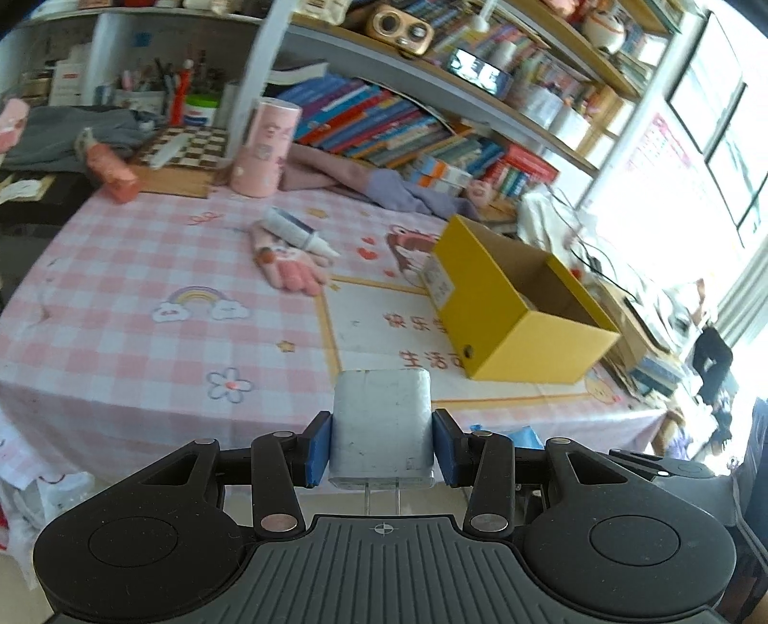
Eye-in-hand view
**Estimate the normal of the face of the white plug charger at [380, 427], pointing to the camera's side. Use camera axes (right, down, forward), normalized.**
(-0.01, -0.66, -0.76)

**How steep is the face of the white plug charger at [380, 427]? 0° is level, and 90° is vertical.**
26°

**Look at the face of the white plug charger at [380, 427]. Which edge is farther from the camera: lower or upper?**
upper

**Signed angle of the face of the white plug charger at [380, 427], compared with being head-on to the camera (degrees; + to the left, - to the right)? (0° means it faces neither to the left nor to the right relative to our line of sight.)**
1

